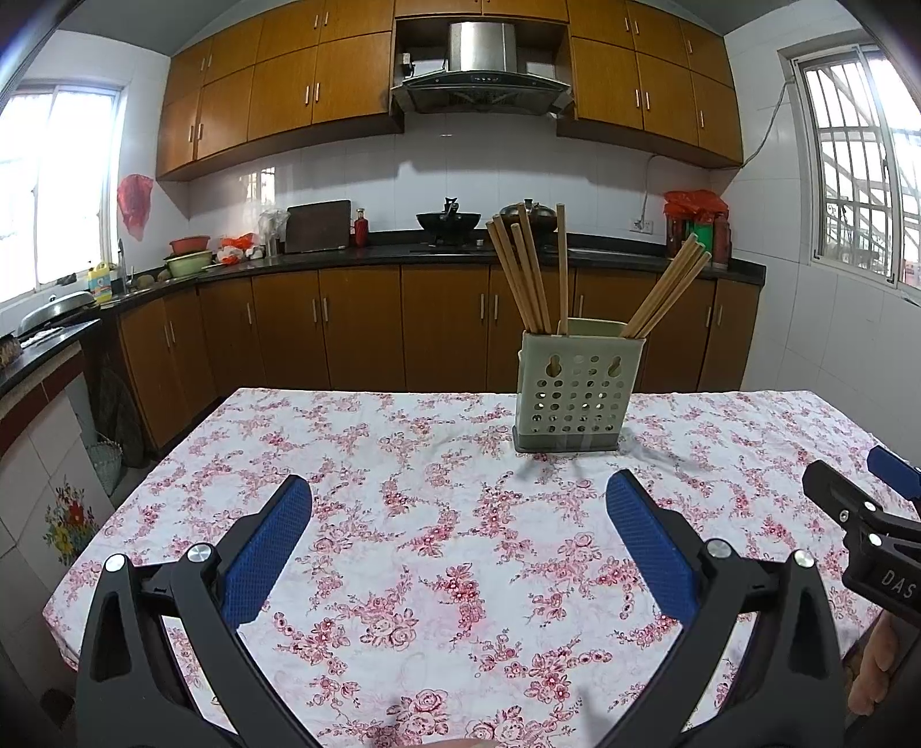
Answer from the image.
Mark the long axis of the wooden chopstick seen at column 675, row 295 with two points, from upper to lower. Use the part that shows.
column 709, row 252 and column 639, row 338
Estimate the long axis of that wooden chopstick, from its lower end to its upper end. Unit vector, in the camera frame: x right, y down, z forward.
(0.36, -0.63, -0.69)
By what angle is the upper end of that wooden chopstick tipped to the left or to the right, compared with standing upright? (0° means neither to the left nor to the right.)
right by 30°
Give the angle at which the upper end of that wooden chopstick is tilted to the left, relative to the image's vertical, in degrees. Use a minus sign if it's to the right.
-39
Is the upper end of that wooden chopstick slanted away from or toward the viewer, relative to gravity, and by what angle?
toward by 8°
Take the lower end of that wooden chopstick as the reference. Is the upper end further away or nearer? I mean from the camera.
nearer
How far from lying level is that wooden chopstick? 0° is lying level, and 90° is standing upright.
59°
